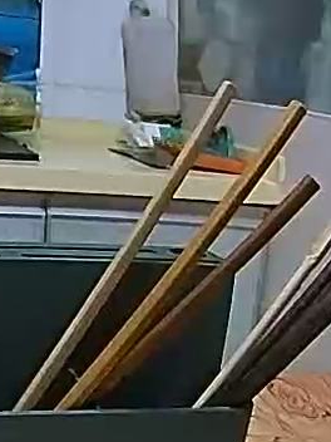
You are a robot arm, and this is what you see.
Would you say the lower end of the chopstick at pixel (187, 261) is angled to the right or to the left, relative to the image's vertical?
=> Left.
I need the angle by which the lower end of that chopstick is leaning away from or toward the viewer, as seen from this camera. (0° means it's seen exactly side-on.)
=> 2 degrees toward.
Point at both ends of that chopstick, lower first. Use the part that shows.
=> (63, 413) and (301, 103)
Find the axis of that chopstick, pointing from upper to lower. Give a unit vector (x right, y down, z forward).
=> x=-0.62, y=0.78, z=-0.06
